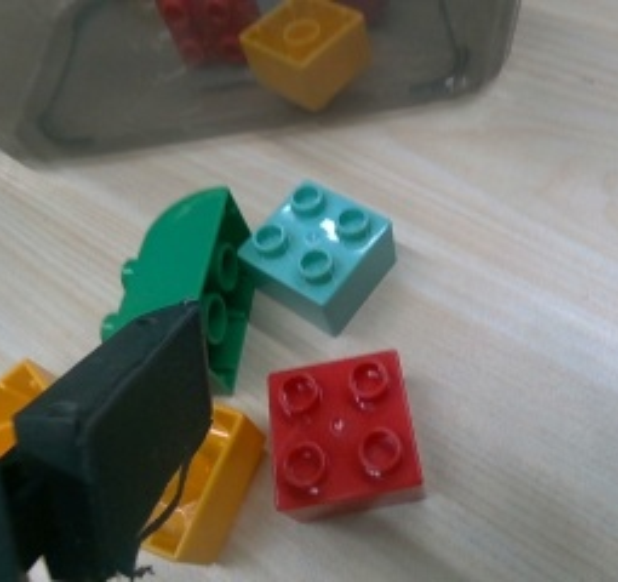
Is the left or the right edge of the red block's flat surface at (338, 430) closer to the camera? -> the right edge
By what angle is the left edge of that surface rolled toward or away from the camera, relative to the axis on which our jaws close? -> away from the camera by 5 degrees
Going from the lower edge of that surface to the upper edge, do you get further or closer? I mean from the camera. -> further
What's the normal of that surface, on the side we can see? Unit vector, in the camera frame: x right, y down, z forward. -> (-0.19, -0.52, -0.83)
